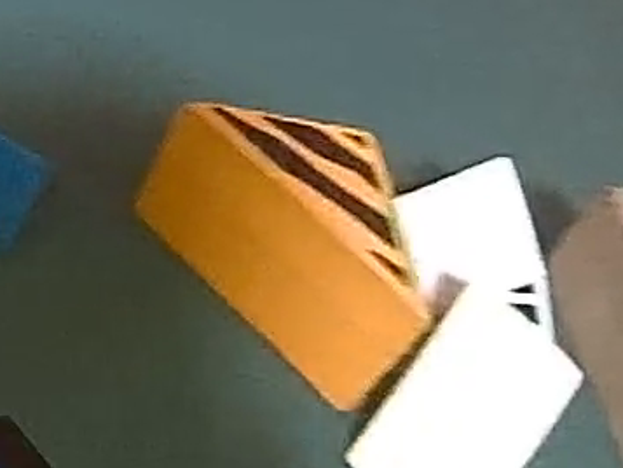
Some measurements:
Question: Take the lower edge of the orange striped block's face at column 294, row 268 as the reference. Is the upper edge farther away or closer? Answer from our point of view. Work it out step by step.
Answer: Normal (right, down, forward): x=-0.39, y=0.45, z=-0.80
Result: Closer

